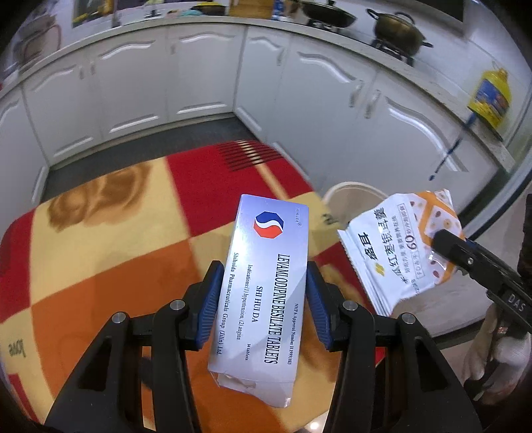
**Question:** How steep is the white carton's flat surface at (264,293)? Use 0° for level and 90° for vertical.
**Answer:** 11°

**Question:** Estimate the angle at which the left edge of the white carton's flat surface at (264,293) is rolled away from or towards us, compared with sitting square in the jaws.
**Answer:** towards us by 3°

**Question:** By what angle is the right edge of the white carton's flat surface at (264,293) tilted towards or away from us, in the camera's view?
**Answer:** away from us by 4°

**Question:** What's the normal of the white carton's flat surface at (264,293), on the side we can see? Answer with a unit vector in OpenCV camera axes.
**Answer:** [0.08, -0.47, -0.88]

